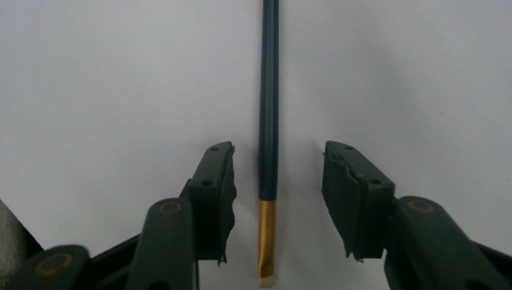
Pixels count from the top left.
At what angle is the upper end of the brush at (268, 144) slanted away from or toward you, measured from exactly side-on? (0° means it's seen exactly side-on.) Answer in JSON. {"direction": "toward", "degrees": 8}
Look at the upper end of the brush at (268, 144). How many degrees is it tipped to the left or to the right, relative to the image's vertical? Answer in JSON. {"direction": "right", "degrees": 1}
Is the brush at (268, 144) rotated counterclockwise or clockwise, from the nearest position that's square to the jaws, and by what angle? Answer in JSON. {"direction": "none", "degrees": 0}
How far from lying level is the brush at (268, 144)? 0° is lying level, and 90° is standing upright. 1°
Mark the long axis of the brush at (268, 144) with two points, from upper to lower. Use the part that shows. (271, 0) and (265, 288)
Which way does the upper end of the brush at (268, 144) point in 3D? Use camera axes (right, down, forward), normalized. x=0.01, y=-0.99, z=-0.11
